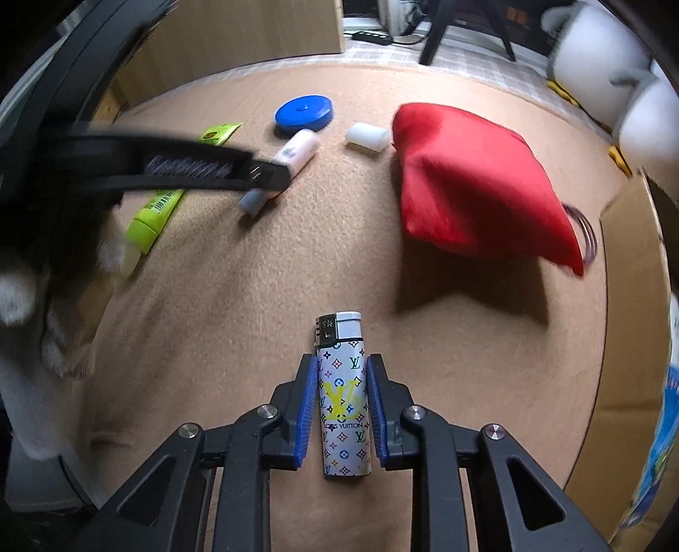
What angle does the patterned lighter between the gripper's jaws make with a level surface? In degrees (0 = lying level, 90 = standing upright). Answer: 7°.
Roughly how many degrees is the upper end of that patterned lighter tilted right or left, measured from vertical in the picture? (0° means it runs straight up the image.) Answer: Left by 3°.
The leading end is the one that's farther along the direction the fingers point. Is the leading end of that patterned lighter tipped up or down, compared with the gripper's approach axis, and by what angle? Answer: Up by 66°.
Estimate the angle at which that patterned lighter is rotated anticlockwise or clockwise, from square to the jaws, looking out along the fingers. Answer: Anticlockwise by 3°.
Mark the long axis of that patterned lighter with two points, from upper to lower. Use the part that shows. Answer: (338, 311) and (346, 477)
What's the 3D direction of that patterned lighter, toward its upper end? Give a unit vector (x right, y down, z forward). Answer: (-0.05, -0.97, 0.23)
